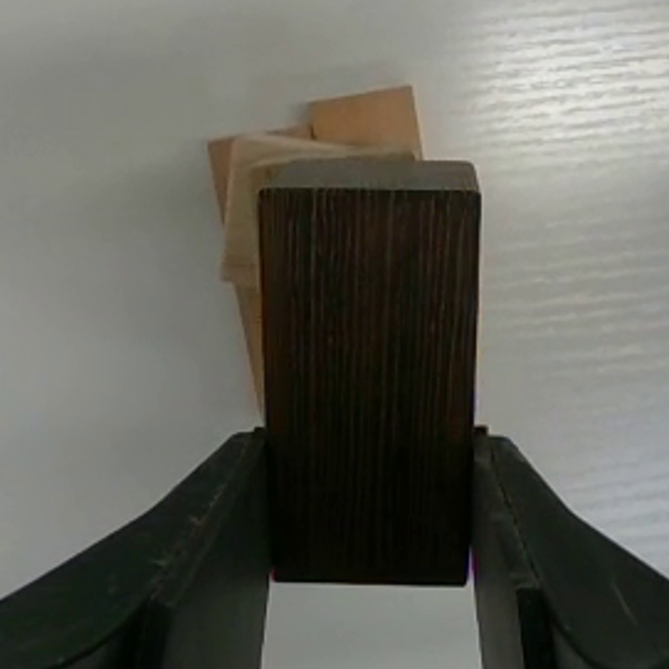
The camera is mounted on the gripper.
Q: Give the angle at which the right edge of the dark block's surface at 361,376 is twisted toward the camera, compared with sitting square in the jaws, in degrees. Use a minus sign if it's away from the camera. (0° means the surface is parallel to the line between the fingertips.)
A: 2
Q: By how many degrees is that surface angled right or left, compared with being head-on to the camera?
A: Left by 5°
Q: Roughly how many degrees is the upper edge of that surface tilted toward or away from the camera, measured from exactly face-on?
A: Toward the camera by 19°
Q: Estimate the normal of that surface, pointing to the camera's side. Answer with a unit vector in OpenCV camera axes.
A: [-0.12, 0.28, -0.95]
